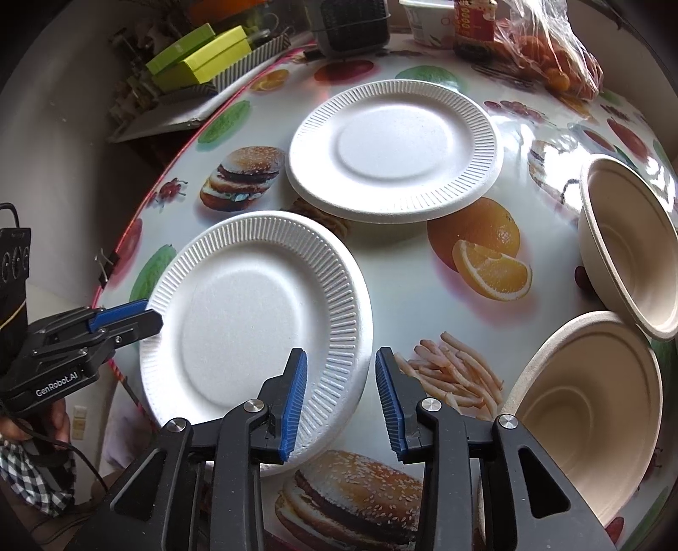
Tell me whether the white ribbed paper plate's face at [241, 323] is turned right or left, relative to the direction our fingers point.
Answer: left
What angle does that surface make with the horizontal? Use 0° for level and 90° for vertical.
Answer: 2 deg
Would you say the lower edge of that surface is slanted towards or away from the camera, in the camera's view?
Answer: towards the camera
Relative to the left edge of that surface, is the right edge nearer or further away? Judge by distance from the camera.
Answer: nearer
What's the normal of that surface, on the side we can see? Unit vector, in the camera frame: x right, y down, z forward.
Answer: [-0.24, -0.35, -0.91]
